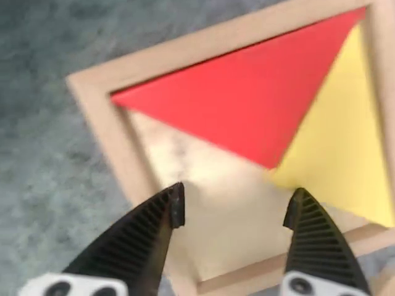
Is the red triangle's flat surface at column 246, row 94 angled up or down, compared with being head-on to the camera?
Down

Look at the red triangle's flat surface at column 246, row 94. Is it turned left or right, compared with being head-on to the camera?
Right

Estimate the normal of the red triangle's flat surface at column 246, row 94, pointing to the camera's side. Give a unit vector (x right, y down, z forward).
[0.11, 0.33, -0.94]

